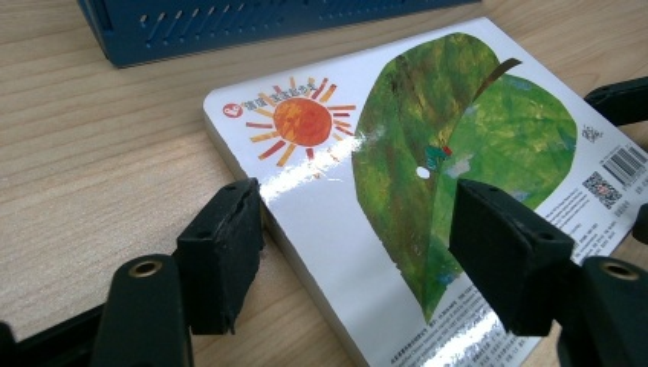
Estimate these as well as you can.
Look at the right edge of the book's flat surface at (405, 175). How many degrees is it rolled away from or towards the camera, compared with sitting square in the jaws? 12 deg away
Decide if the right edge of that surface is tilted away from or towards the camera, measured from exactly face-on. away
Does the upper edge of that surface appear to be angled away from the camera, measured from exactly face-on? yes
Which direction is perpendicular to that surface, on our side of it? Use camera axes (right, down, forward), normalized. x=0.21, y=-0.48, z=-0.85
